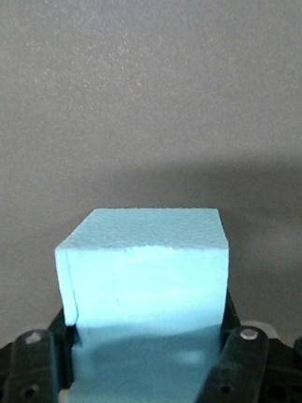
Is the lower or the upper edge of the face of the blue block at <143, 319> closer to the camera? Upper.
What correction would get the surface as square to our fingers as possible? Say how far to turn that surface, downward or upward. Turn it 8° up.
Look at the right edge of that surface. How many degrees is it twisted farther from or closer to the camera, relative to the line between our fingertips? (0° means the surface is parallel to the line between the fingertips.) 0°.
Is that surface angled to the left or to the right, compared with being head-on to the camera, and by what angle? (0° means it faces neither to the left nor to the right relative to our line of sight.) 5° left.
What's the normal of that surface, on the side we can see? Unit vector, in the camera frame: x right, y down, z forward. x=-0.07, y=0.28, z=-0.96
